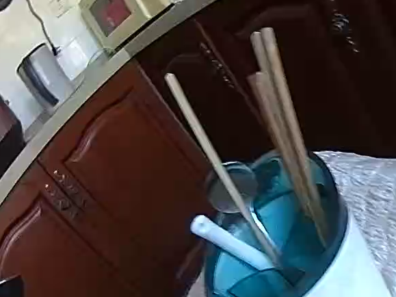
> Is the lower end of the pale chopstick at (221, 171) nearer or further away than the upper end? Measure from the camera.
Further away
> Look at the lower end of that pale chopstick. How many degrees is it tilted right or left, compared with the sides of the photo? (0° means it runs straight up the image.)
Right by 31 degrees
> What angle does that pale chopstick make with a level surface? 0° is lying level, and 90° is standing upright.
74 degrees
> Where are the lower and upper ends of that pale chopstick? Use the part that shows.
(282, 266) and (167, 73)
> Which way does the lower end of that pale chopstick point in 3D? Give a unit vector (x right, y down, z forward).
[0.53, 0.84, 0.10]
